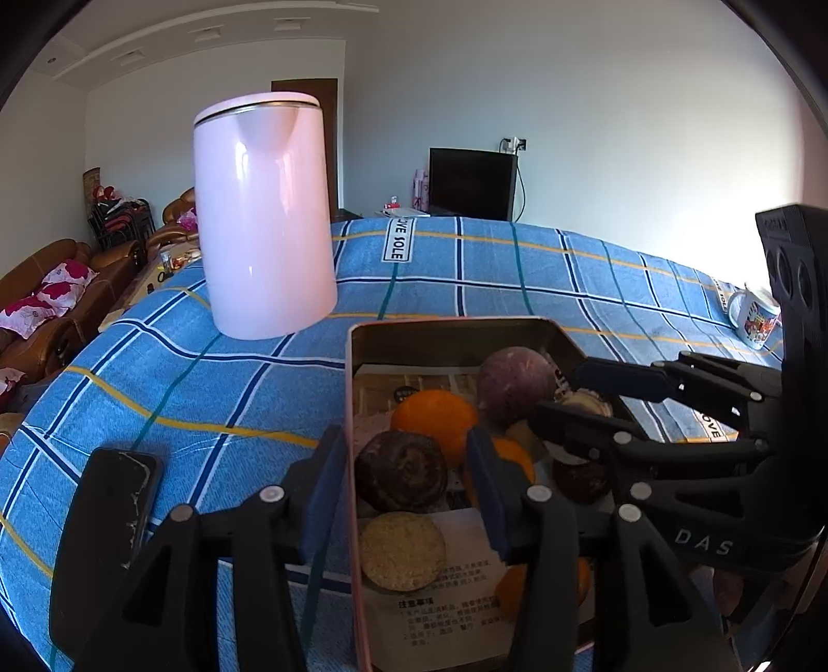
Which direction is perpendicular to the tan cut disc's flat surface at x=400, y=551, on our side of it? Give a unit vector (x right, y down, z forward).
(0.15, -0.80, -0.57)
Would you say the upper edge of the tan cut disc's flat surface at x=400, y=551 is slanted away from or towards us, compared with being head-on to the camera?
away
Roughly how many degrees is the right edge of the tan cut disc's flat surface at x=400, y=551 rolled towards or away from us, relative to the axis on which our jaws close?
away by 7 degrees
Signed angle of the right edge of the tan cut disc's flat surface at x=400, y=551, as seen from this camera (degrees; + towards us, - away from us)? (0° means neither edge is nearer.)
-7
